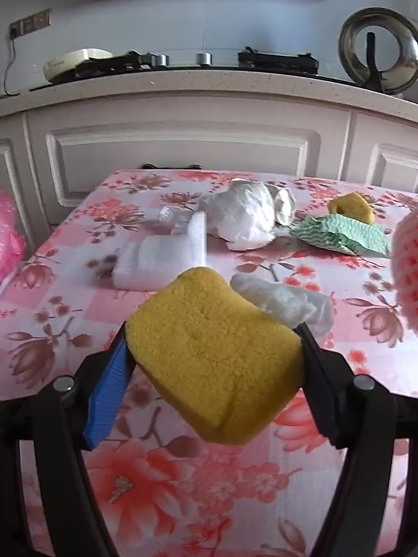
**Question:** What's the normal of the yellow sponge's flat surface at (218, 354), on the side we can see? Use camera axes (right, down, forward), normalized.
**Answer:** [0.00, -0.50, -0.86]

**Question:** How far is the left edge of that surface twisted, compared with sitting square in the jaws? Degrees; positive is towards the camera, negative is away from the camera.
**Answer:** 0

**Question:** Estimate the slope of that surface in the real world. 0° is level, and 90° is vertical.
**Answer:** 19°

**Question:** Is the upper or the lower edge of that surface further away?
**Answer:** the upper edge

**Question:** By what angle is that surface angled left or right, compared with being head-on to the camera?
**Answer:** 2° right

